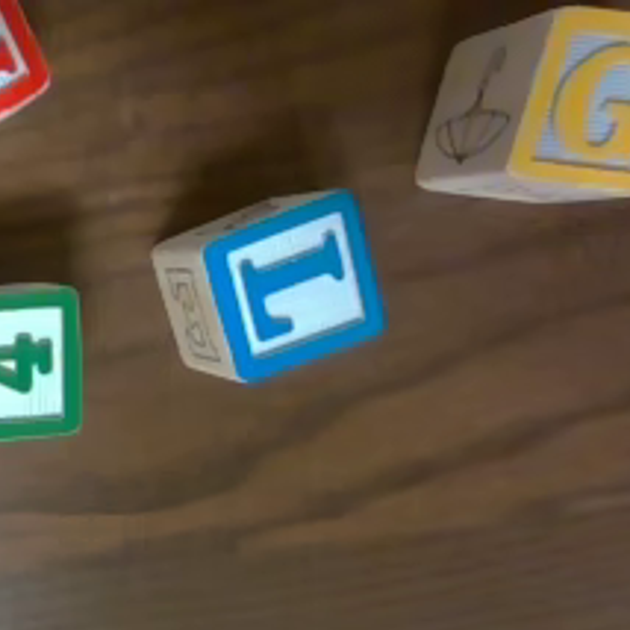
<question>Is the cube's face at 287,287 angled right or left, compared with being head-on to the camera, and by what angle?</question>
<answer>Right by 25 degrees</answer>
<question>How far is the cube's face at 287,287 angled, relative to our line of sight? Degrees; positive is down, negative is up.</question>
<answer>2</answer>
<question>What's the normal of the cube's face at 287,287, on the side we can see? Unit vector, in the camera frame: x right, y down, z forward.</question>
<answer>x=0.44, y=0.06, z=-0.90</answer>
